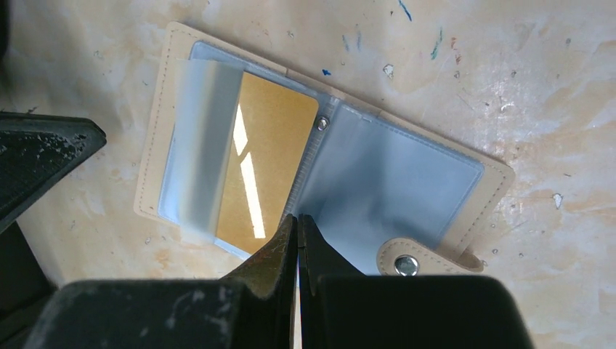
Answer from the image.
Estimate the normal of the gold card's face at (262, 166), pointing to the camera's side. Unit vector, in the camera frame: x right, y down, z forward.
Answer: x=-0.26, y=0.29, z=-0.92
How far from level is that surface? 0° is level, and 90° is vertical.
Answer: 2°
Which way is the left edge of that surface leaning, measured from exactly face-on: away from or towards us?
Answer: away
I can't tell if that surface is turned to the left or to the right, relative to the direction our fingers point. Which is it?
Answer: left
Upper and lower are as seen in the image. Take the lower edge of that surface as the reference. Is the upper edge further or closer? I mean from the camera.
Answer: closer
